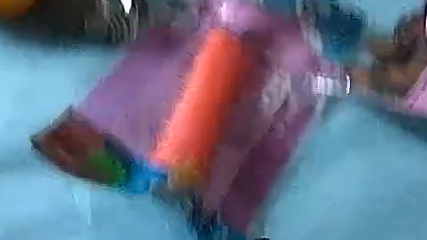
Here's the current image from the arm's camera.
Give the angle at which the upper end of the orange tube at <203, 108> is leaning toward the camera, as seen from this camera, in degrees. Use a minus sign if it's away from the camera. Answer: -34
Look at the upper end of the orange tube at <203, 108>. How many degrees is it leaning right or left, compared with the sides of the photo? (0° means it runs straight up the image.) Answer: 23 deg right
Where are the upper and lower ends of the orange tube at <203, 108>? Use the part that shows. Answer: <235, 32> and <170, 183>
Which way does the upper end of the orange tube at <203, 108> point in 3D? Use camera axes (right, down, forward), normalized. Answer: (0.32, -0.77, 0.55)
